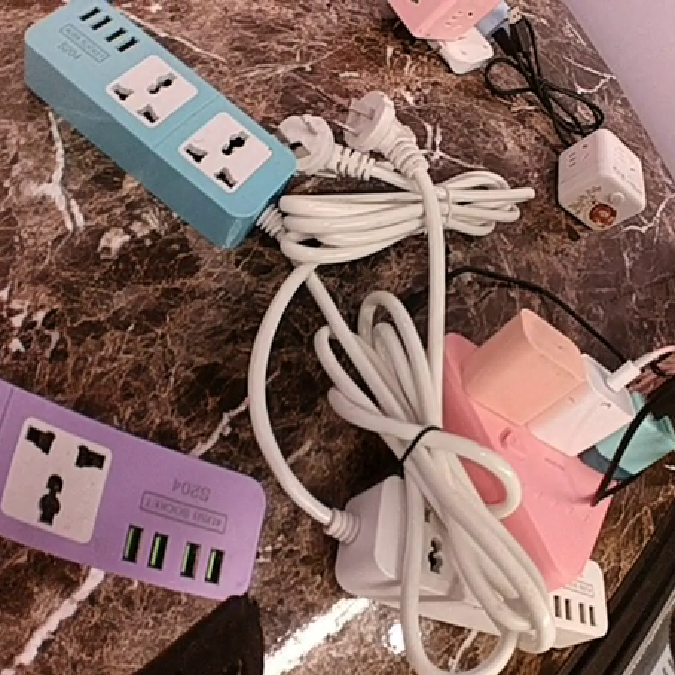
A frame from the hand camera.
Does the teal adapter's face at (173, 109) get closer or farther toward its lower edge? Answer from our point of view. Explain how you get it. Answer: Normal (right, down, forward): [0.41, -0.27, -0.87]
Result: closer
